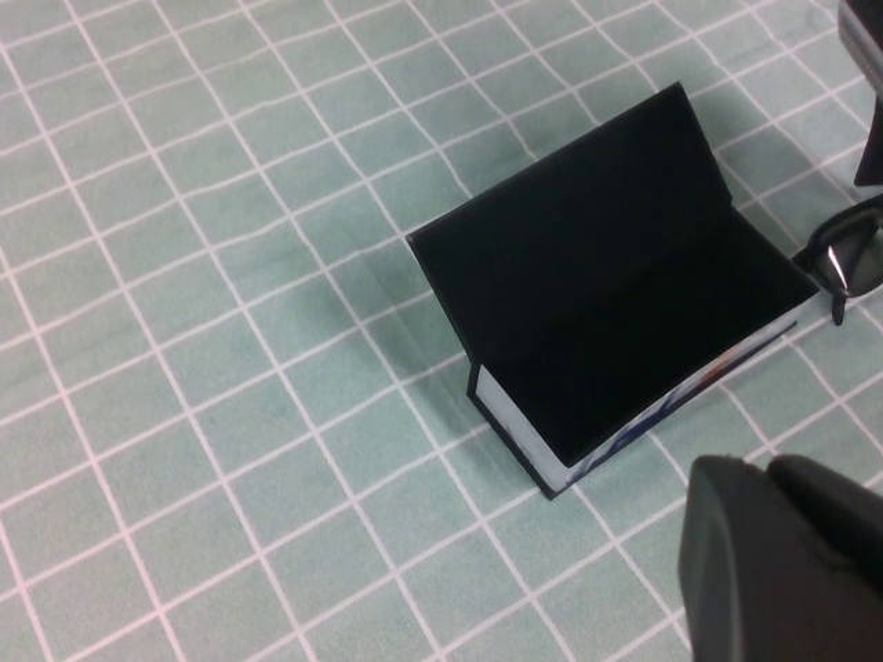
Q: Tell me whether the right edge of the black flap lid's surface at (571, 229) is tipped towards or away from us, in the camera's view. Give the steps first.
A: Normal (right, down, forward): (0.36, 0.01, -0.93)
Result: away from us
